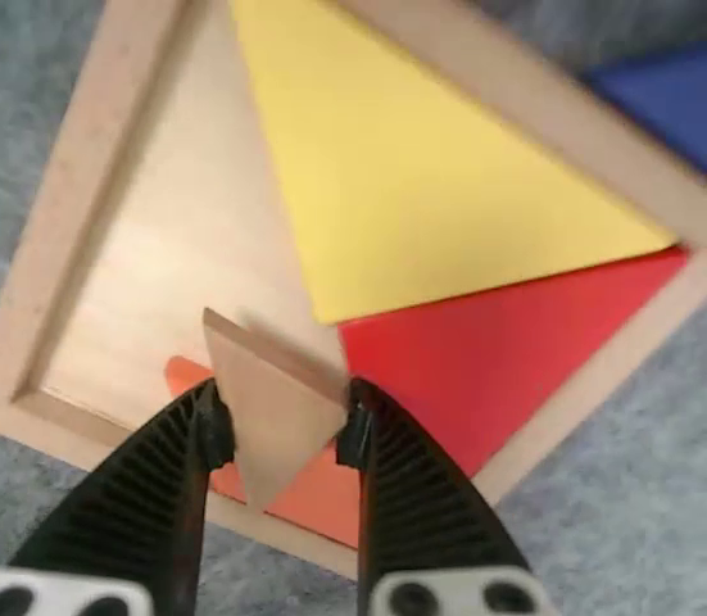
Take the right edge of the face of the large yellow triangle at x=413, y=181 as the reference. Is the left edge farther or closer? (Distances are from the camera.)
Closer

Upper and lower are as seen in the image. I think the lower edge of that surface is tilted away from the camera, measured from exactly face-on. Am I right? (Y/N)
Y

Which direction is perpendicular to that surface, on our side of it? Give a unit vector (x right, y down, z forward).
(0.11, 0.48, -0.87)

